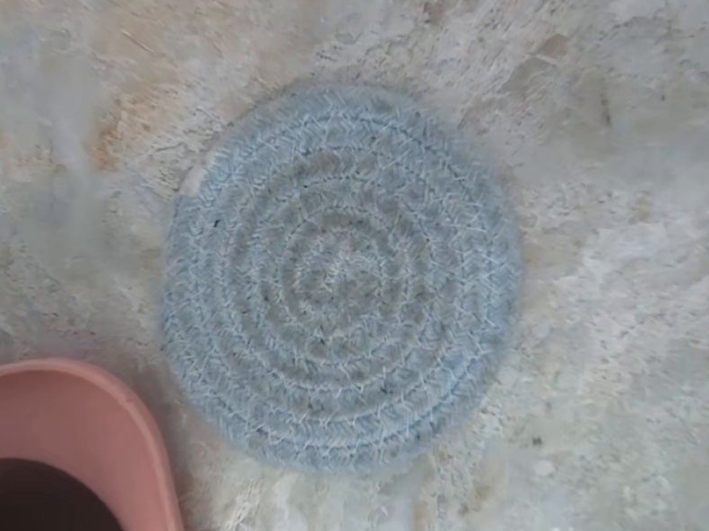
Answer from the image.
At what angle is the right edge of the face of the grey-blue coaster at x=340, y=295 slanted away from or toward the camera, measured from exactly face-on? toward the camera by 6°
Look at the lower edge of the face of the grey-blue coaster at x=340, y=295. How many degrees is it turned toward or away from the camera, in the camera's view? away from the camera by 10°
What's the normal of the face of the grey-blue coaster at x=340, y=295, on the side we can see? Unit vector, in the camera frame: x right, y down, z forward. x=-0.07, y=0.13, z=-0.99
